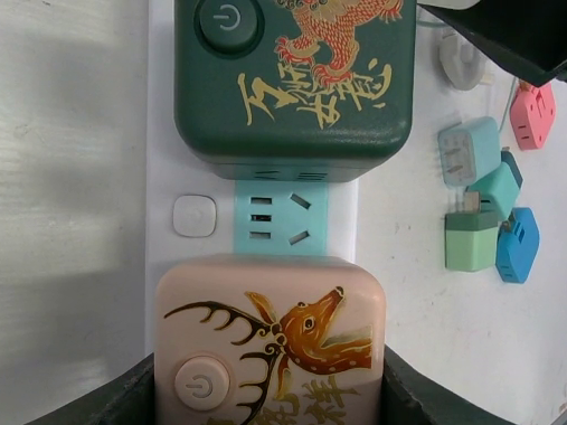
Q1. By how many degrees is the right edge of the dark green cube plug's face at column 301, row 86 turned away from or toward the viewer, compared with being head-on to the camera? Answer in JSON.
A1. {"direction": "away", "degrees": 3}

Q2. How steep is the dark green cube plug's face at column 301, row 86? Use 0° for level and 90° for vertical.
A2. 40 degrees.

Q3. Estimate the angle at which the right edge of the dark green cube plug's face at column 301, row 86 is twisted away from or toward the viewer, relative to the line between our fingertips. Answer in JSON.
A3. {"direction": "away", "degrees": 1}

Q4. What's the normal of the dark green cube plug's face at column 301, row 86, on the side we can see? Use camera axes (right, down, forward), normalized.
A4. x=0.00, y=-0.04, z=-1.00

